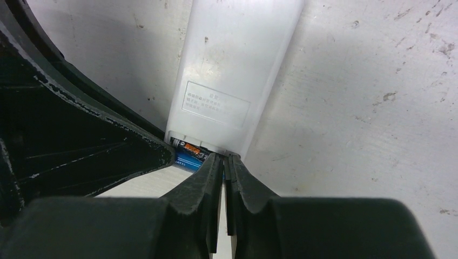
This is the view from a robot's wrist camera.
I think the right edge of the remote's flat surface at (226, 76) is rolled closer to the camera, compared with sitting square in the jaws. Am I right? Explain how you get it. Normal (right, down, forward): (-0.19, 0.36, -0.91)
Line between the fingertips: (1.00, 0.00, 0.01)
Result: Yes.
